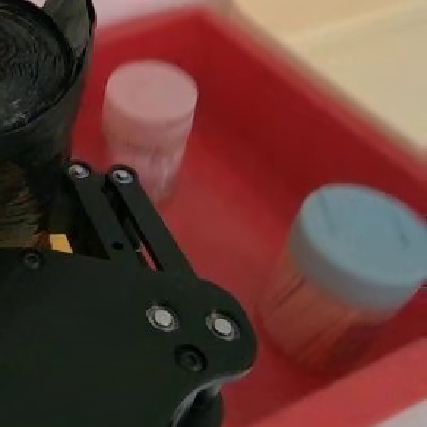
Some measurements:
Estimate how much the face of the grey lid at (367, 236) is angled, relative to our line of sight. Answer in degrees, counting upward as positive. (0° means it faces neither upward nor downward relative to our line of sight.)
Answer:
39
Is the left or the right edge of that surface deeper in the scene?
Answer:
the right edge
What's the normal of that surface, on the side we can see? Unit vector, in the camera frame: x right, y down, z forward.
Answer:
[0.22, -0.59, -0.78]
